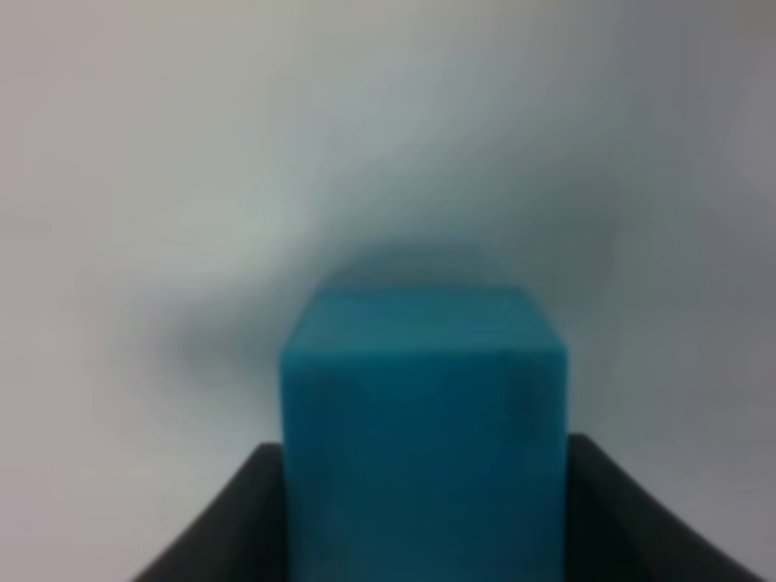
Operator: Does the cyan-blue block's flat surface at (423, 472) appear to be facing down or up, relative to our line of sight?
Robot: down
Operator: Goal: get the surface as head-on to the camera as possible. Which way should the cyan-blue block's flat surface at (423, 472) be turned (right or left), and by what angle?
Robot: turn it 4° left
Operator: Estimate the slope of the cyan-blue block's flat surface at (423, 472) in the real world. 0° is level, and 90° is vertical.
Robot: 4°
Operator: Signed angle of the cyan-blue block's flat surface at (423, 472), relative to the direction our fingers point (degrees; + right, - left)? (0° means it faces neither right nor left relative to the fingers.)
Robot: 0
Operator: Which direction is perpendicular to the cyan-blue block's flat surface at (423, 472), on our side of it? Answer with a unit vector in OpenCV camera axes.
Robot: (0.01, 0.15, -0.99)
